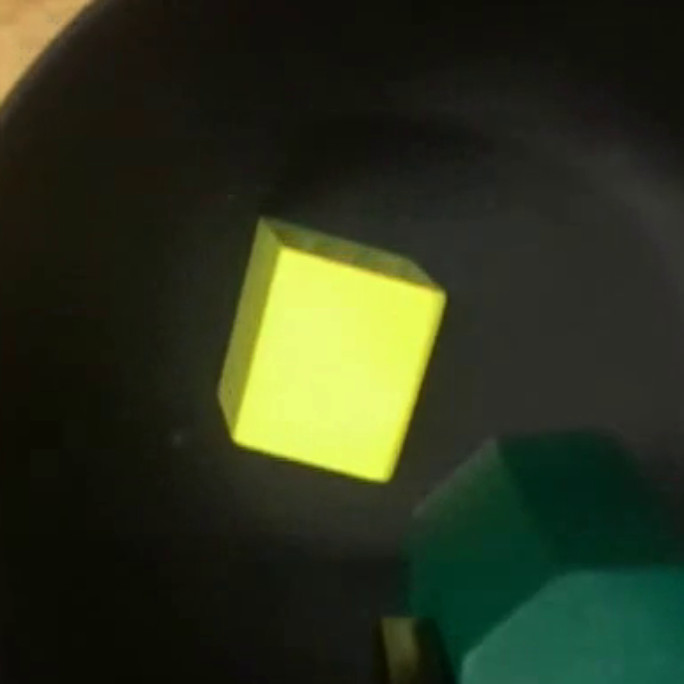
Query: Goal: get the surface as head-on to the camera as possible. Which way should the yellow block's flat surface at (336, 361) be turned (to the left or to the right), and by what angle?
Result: 0 deg
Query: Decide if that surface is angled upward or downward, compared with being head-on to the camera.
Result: down
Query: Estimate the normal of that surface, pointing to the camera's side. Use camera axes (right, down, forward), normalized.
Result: (0.01, 0.28, -0.96)
